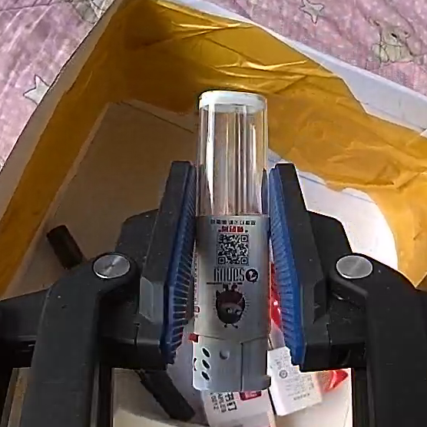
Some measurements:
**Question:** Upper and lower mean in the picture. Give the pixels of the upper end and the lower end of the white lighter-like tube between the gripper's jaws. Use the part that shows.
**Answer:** (234, 91) and (230, 392)

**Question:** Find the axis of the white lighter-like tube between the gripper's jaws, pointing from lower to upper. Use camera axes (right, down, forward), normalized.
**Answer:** [0.02, -0.99, 0.16]

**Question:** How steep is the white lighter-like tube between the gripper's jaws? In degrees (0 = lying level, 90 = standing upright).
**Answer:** 8°

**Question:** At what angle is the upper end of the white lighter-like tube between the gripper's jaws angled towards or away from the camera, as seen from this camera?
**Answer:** 6° away from the camera

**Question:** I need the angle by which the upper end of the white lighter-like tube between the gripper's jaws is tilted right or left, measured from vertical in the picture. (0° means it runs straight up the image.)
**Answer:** 1° right

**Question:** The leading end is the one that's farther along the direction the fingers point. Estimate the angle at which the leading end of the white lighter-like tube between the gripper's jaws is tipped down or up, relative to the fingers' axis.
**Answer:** 46° up

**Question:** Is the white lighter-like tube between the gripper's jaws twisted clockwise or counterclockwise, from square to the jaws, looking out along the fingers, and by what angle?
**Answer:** 1° clockwise

